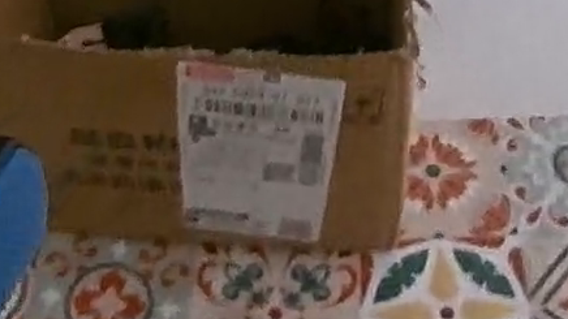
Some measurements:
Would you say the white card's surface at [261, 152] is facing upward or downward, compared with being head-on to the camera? Down.
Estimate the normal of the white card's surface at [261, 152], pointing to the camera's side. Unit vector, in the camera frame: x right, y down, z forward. (-0.08, 0.77, -0.63)
